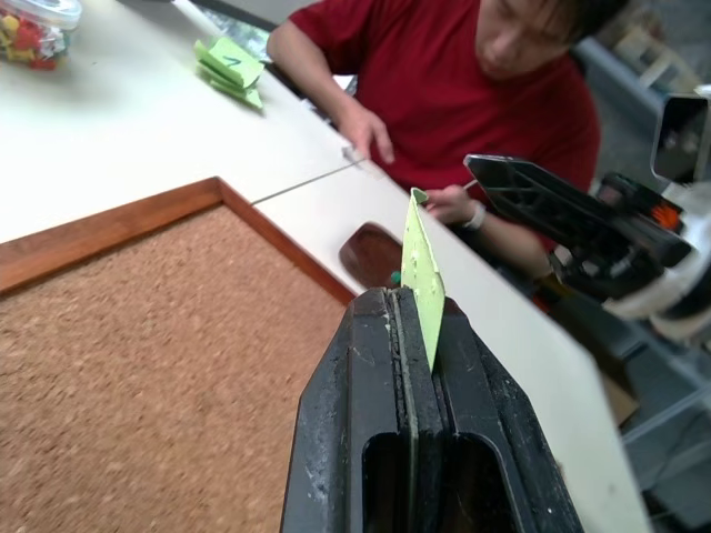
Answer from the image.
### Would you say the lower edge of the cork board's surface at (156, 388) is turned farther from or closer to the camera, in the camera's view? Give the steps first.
Normal (right, down, forward): [0.60, -0.66, -0.46]
Result: Closer to the camera.

